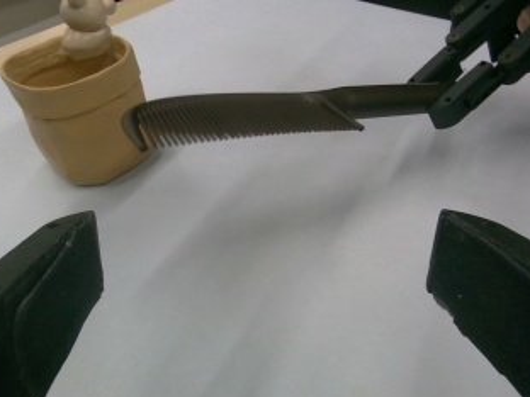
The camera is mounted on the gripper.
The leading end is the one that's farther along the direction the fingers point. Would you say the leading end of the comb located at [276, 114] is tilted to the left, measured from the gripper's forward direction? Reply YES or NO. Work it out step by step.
Ends: right [448, 99]; left [123, 128]
Axis, left to right (right, down, forward): (0.90, -0.15, 0.41)
Fingers: (-0.10, -0.29, 0.95)
Result: NO
